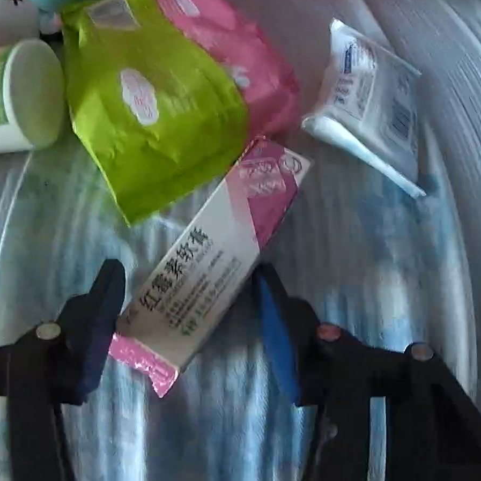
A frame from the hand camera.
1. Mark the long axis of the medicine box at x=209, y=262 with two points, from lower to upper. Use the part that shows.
x=128, y=376 and x=285, y=144
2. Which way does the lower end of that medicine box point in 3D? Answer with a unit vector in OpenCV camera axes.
[-0.49, 0.78, -0.38]
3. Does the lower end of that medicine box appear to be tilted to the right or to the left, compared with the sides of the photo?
To the left.
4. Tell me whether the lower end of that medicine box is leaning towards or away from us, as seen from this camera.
Towards us.
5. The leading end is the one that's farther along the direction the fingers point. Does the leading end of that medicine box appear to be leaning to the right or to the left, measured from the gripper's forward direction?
To the right.
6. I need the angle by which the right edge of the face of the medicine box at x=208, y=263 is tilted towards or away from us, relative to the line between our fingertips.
1 degree away from us.
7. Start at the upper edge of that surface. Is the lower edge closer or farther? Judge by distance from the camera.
Closer.
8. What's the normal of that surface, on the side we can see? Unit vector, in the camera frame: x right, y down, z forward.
[0.18, -0.34, -0.92]
